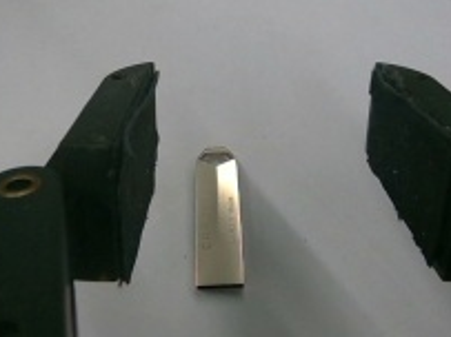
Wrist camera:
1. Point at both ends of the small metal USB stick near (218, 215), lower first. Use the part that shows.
(220, 286) and (216, 149)
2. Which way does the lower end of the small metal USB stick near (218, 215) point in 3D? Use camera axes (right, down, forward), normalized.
(0.03, 0.91, -0.42)
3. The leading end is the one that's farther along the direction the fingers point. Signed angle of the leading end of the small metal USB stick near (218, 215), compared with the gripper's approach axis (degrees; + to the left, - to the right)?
2
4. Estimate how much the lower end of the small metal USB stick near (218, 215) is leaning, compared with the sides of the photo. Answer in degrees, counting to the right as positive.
1
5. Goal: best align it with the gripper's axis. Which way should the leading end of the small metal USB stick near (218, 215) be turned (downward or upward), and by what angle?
turn it 36° down
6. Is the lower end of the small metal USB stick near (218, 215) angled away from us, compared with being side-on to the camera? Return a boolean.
false
